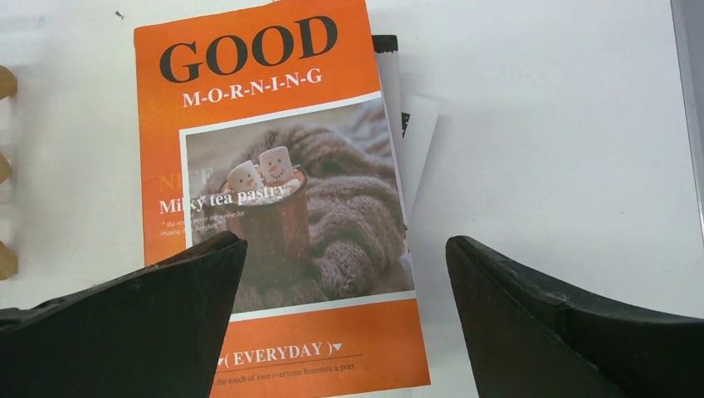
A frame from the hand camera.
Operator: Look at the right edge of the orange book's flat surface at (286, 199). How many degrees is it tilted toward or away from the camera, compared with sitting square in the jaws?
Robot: 6 degrees toward
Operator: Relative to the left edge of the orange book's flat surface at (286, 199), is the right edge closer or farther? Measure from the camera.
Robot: closer
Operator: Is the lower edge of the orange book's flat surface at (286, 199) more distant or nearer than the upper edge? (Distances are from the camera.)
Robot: nearer
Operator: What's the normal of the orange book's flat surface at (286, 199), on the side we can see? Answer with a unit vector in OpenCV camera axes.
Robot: x=-0.09, y=-0.16, z=-0.98
